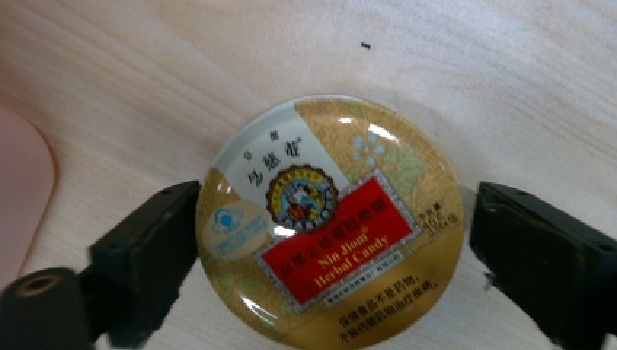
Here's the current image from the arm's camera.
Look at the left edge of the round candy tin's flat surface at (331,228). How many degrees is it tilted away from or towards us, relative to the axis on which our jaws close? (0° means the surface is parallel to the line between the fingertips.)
2 degrees away
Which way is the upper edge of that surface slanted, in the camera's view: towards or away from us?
Towards
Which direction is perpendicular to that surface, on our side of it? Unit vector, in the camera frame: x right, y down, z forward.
[-0.03, 0.19, -0.98]
